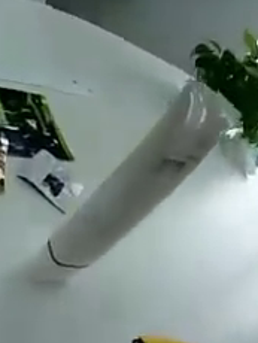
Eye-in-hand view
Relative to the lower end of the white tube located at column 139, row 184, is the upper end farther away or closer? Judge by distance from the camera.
Closer
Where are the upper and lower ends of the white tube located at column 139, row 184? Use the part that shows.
column 220, row 95 and column 49, row 268
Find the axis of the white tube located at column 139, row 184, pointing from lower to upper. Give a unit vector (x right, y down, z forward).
[0.63, -0.65, -0.42]
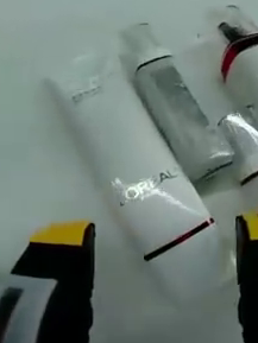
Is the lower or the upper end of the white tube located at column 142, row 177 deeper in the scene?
The upper end
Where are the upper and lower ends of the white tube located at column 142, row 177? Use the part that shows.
column 83, row 58 and column 209, row 290
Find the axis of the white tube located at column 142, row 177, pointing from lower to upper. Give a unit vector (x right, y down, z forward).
[-0.42, -0.84, 0.36]
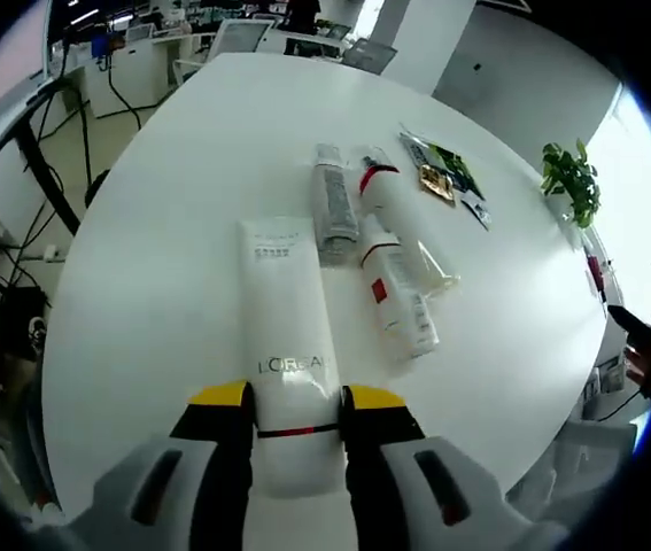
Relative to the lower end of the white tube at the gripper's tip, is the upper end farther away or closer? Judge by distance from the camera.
Farther away
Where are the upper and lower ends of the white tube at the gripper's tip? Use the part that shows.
column 277, row 217 and column 309, row 495
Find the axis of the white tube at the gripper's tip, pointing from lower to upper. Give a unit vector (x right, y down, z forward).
[-0.18, -0.83, 0.53]
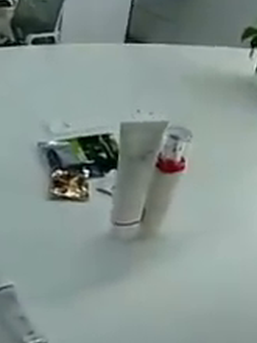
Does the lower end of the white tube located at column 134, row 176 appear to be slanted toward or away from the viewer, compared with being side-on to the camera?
Away from the viewer
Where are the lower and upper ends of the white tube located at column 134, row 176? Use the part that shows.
column 122, row 235 and column 145, row 116
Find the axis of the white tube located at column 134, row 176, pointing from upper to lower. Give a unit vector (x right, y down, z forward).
[-0.14, 0.81, 0.57]
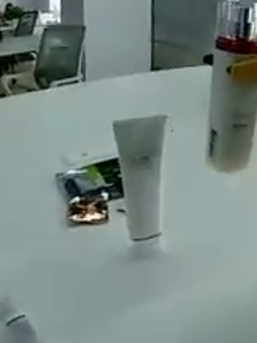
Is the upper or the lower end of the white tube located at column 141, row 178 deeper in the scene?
The lower end
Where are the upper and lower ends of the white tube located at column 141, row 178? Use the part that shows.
column 138, row 116 and column 145, row 240
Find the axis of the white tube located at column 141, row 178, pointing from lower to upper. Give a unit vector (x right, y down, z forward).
[-0.06, -0.89, -0.45]
